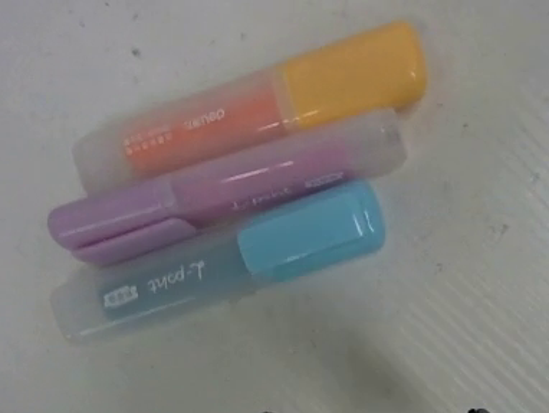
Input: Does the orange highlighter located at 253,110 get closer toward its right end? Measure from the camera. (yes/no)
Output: yes
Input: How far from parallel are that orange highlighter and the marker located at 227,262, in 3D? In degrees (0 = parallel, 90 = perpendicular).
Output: 3 degrees
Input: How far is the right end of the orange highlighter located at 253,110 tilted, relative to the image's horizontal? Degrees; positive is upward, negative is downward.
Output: 19
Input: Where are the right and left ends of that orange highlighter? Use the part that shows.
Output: 422,53 and 76,172
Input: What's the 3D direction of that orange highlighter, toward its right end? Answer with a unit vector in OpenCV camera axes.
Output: x=0.91, y=-0.30, z=-0.30
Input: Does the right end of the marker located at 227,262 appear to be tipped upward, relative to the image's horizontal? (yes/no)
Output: yes
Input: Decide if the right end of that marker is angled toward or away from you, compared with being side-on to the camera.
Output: toward me
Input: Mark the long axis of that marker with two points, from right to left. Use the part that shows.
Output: 380,209 and 57,321
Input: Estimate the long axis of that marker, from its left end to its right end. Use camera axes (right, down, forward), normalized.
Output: x=0.88, y=-0.33, z=-0.33
